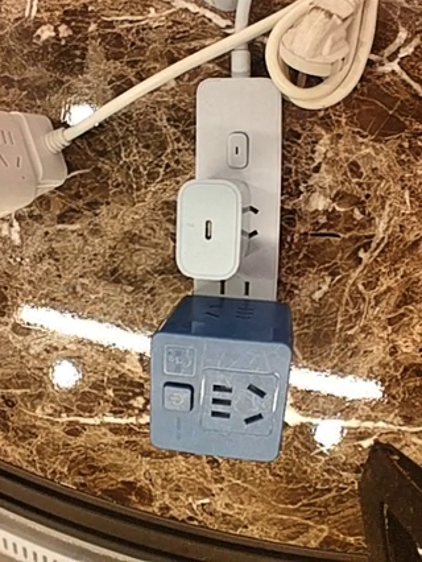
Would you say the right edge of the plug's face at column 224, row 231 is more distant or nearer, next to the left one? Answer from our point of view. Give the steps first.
Normal (right, down, forward): (-0.19, 0.20, -0.96)
Result: nearer
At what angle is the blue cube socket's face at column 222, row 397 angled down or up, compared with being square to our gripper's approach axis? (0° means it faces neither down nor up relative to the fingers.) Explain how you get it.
Normal (right, down, forward): (-0.14, 0.21, -0.97)
Fingers: (-0.07, -0.50, 0.86)
Result: 17° up
